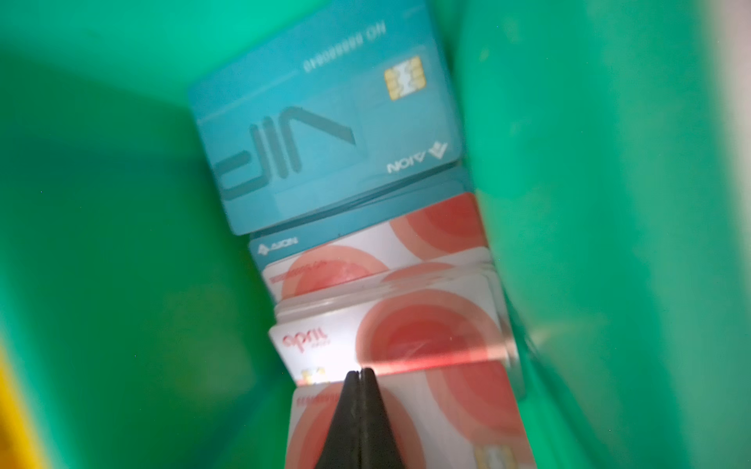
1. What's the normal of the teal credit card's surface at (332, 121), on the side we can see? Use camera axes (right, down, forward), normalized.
(-0.17, 0.19, -0.97)
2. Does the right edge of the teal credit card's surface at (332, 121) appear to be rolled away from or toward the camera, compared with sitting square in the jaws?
toward
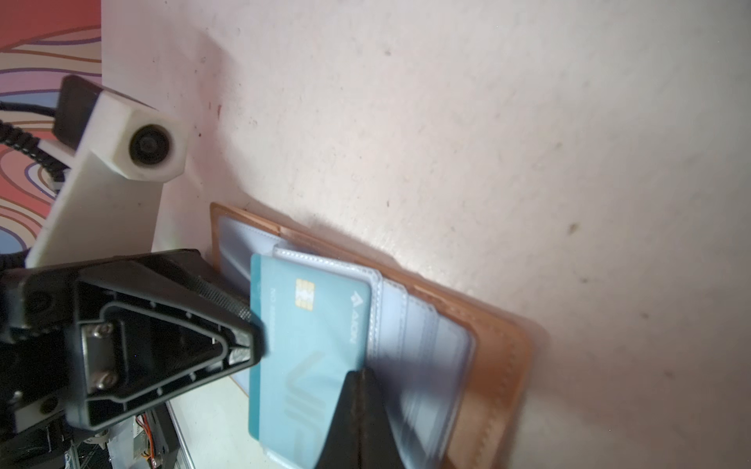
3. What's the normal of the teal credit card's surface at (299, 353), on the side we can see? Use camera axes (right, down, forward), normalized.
(-0.47, 0.13, -0.88)
